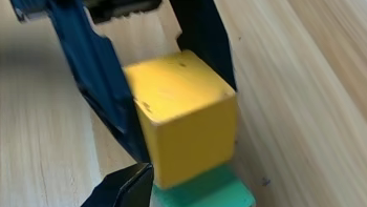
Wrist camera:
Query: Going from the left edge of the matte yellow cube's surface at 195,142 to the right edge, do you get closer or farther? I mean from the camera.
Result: Farther.
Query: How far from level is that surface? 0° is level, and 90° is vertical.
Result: 82 degrees.
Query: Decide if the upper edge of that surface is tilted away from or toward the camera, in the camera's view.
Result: Toward the camera.
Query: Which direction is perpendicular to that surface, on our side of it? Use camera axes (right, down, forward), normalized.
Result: [0.51, 0.50, -0.70]
